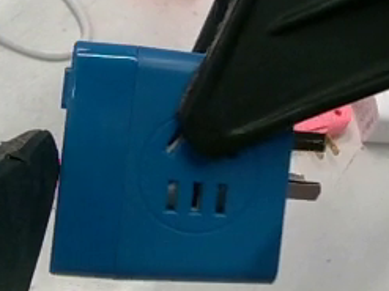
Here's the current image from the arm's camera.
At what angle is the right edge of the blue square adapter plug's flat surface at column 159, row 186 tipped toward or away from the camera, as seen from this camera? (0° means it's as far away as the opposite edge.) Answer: 1° away
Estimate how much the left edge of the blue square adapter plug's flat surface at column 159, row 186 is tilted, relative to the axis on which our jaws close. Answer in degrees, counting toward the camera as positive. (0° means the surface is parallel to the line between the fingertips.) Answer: 10
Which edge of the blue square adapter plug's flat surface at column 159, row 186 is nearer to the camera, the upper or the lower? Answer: Upper
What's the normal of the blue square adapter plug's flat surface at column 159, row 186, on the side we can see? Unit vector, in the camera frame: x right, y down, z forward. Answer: x=0.08, y=0.09, z=-0.99
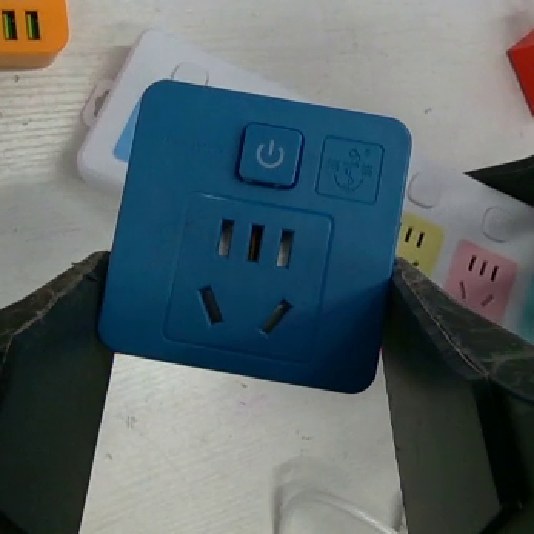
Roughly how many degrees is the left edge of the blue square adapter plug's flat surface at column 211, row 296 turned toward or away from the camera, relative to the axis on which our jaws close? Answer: 1° toward
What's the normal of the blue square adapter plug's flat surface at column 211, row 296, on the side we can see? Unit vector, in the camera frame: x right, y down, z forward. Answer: x=-0.01, y=-0.01, z=-1.00
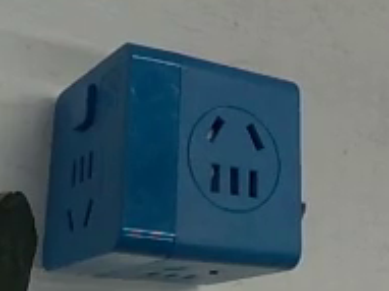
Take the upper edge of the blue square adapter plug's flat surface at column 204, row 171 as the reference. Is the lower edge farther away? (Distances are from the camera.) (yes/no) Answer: No
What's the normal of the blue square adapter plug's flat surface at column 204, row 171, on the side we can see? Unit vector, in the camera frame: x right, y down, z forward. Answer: x=0.45, y=-0.23, z=-0.86
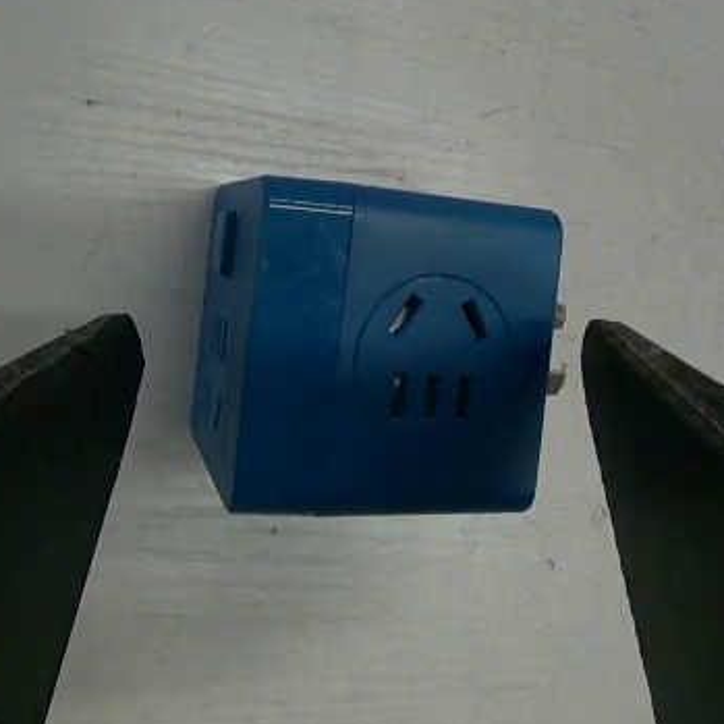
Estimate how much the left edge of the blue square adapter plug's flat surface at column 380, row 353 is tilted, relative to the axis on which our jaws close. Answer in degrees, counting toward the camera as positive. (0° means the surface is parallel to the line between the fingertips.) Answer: 18
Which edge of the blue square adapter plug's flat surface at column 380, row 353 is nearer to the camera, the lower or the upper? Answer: Upper
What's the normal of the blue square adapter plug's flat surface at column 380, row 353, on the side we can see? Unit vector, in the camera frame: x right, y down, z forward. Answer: x=0.28, y=0.16, z=-0.95
